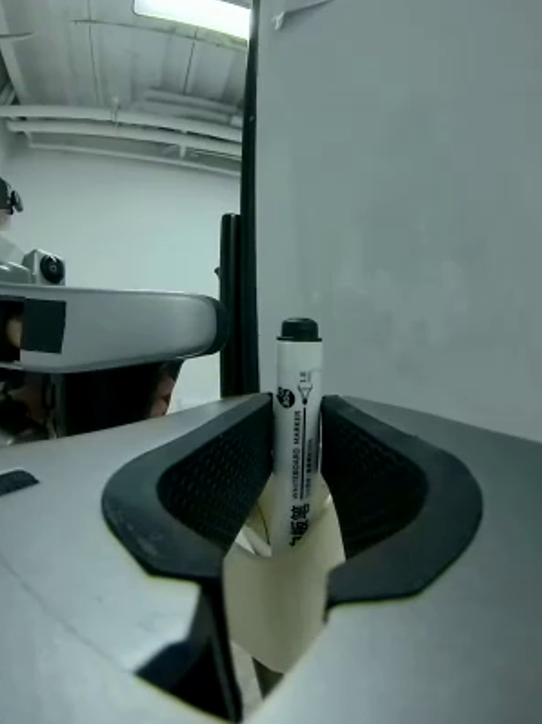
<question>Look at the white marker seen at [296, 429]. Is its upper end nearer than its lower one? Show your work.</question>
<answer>Ends: upper [302, 319]; lower [288, 553]
Axis, lower to upper (right, down, forward): [0.05, -0.97, -0.24]
Result: yes</answer>
